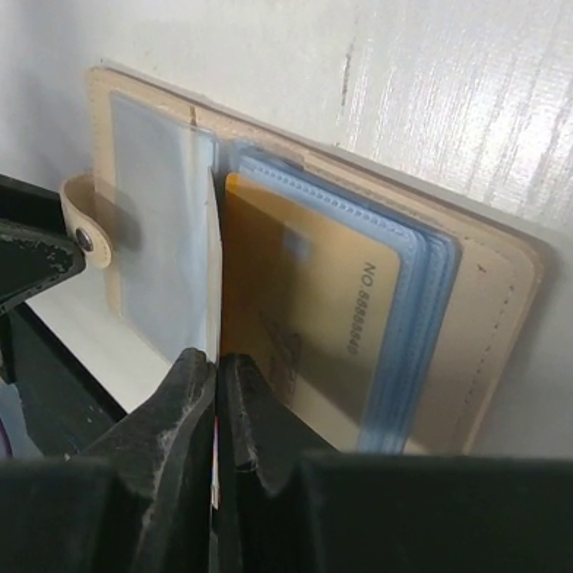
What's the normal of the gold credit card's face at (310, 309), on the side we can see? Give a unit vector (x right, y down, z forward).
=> (-0.70, 0.32, -0.64)
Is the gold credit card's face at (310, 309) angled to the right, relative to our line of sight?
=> Nope.
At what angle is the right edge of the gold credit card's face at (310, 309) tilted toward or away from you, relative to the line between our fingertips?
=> Toward by 50°.
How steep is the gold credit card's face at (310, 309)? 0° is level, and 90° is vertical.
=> 1°.
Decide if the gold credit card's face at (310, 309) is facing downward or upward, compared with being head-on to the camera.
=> Down.
